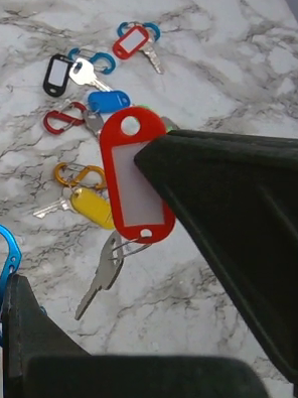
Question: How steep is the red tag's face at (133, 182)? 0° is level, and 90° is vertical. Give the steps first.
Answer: Normal (right, down, forward): (-0.09, 0.32, -0.94)
Up: (0.55, -0.39, -0.74)
Result: 58 degrees

